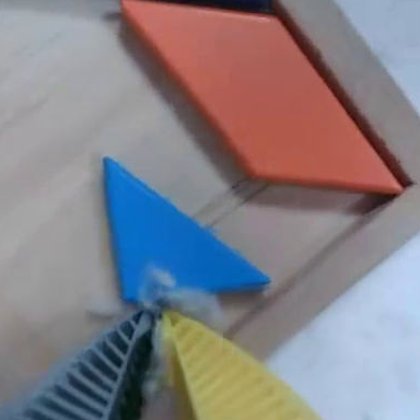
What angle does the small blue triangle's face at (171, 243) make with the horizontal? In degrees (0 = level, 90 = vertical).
2°
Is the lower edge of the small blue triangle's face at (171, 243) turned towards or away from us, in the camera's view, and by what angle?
5° away
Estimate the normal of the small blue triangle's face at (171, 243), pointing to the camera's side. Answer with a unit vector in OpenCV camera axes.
(0.04, 0.01, -1.00)
